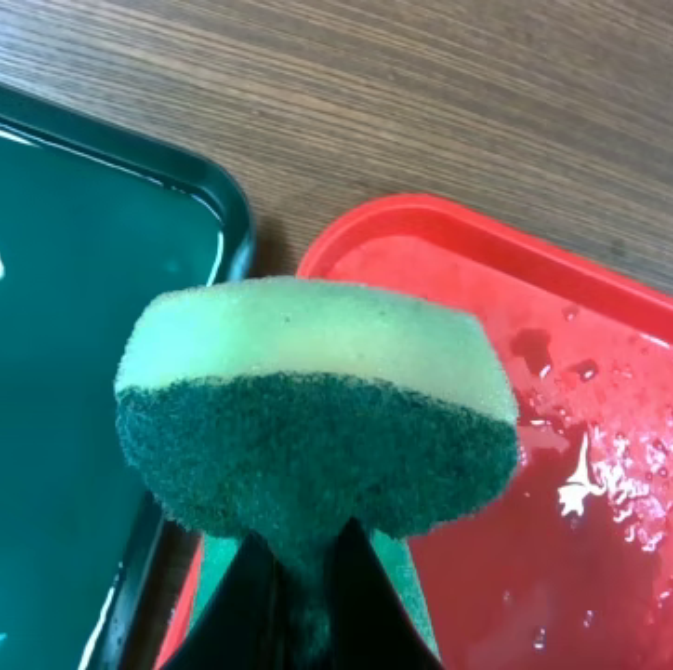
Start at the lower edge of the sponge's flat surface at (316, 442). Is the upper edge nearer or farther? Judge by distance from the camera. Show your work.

Normal (right, down, forward): [0.10, 0.37, -0.92]
Result: nearer

